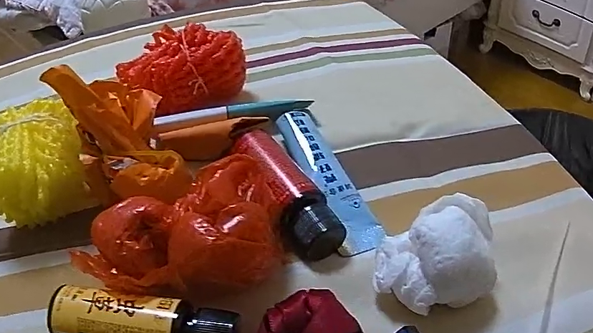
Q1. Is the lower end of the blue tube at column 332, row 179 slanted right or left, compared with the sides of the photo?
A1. Right

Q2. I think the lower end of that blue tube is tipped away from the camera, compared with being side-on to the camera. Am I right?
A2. No

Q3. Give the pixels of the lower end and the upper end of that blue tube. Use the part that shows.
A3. column 375, row 249 and column 286, row 111

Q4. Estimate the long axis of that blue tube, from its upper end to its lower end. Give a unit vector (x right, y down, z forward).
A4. x=0.43, y=0.70, z=-0.56

